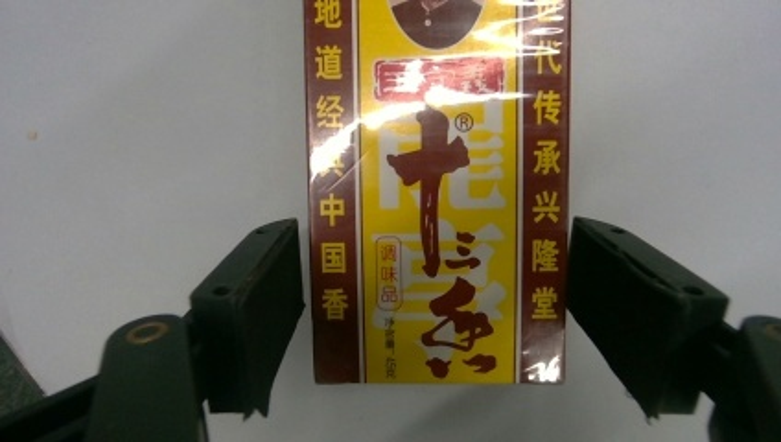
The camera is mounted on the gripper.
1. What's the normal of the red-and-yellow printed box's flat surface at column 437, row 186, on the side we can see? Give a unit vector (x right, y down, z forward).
(-0.04, 0.11, -0.99)
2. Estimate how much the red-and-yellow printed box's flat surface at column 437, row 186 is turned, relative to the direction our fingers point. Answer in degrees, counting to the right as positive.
-2
